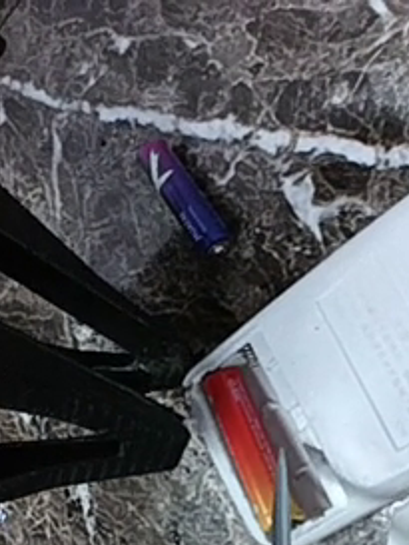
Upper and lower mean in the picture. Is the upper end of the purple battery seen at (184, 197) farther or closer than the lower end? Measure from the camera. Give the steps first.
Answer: Ends: upper (146, 143); lower (222, 251)
Axis, lower to upper (right, down, forward): x=-0.48, y=-0.73, z=0.48
Result: Farther.
